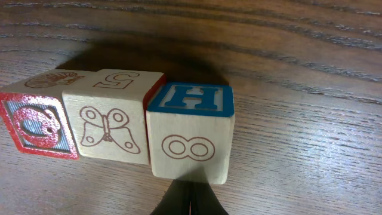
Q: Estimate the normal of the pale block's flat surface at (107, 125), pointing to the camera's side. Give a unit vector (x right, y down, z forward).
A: (-0.14, 0.43, -0.89)
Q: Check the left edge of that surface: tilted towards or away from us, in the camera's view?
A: Away.
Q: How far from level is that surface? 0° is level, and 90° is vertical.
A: 1°.
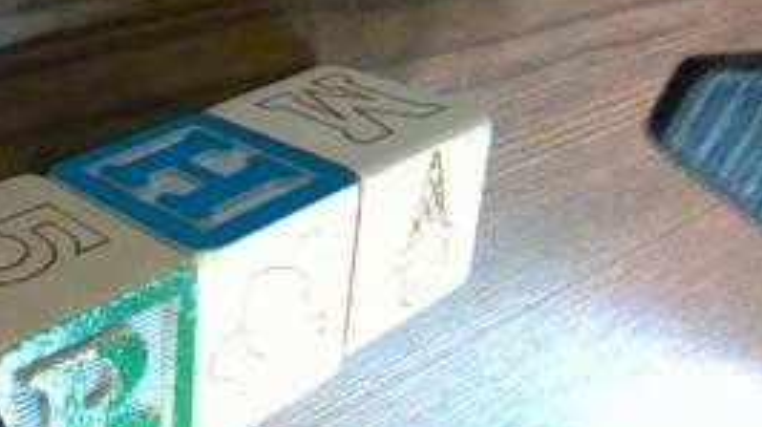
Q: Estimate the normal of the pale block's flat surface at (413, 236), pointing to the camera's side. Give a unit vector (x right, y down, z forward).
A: (0.82, 0.34, -0.47)
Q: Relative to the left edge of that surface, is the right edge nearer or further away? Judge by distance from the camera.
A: Further away.
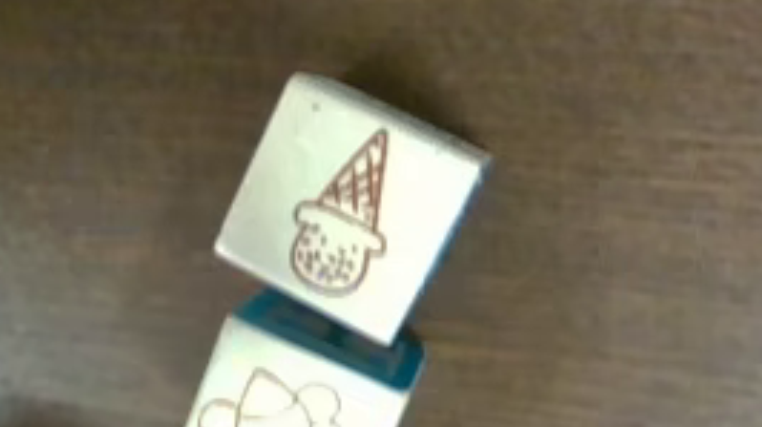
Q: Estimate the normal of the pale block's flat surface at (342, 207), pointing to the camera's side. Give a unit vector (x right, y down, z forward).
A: (-0.16, 0.10, -0.98)
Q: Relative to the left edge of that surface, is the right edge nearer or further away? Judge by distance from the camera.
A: Nearer.
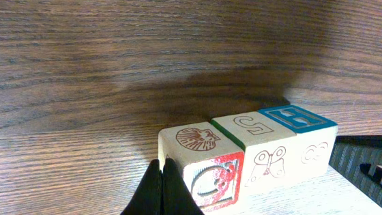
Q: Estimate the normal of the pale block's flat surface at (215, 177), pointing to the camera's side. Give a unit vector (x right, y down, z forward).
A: (0.44, 0.35, -0.83)
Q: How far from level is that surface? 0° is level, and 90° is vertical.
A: 0°.
